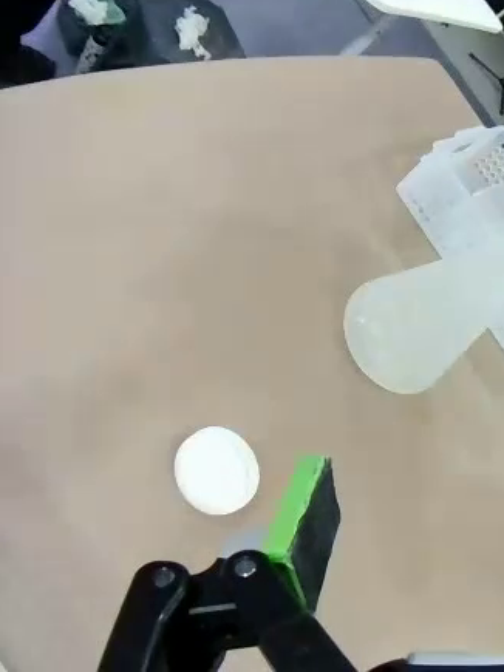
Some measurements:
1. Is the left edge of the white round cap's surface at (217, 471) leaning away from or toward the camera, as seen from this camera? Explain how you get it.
Normal (right, down, forward): [0.53, -0.39, -0.75]
Result: Toward the camera
